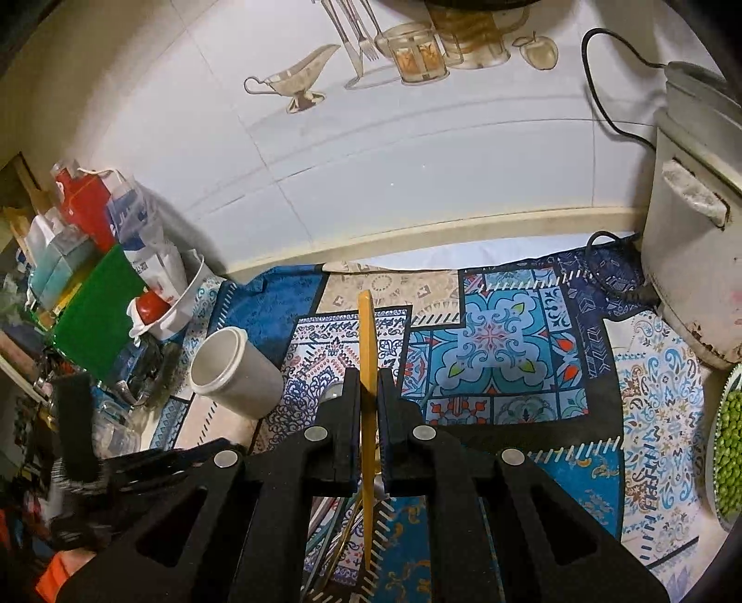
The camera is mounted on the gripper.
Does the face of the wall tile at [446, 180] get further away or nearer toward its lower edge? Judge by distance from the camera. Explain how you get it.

Normal (right, down, forward): (-0.19, 0.75, -0.64)
Result: further away

